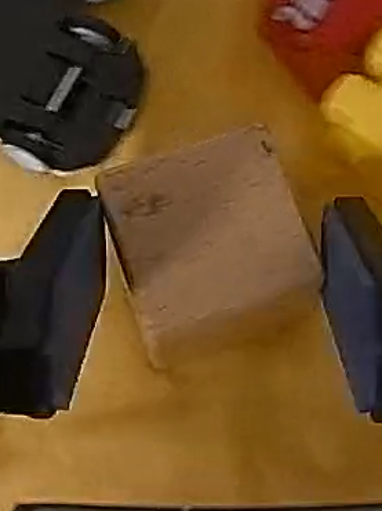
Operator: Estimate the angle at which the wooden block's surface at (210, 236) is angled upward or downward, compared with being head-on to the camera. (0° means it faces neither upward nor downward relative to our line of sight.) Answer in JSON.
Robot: {"direction": "up", "degrees": 12}
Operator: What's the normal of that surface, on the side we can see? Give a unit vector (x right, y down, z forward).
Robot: x=-0.02, y=-0.18, z=-0.98
